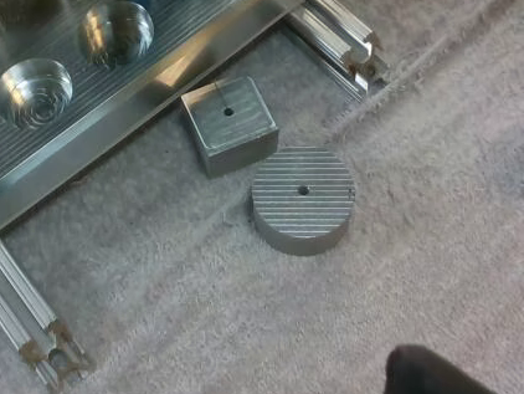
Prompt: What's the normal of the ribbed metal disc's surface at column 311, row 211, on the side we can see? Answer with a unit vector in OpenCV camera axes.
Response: (-0.03, -0.38, -0.93)

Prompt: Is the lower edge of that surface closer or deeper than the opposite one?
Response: Closer

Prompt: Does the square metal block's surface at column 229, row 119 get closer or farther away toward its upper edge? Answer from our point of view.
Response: Farther away

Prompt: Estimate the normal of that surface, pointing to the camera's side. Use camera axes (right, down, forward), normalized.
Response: (-0.02, -0.37, -0.93)

